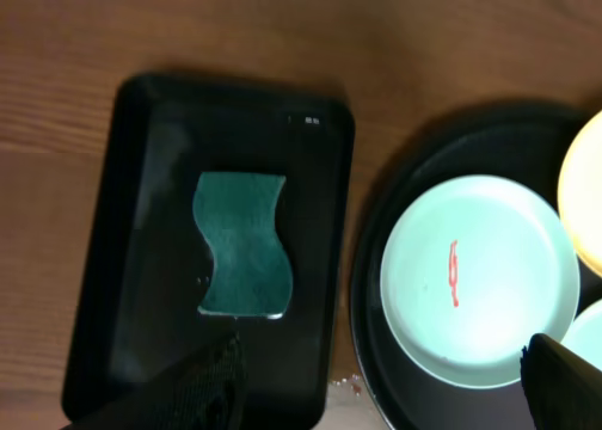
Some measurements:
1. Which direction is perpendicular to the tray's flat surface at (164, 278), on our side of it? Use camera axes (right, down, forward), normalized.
(-0.07, -0.10, -0.99)
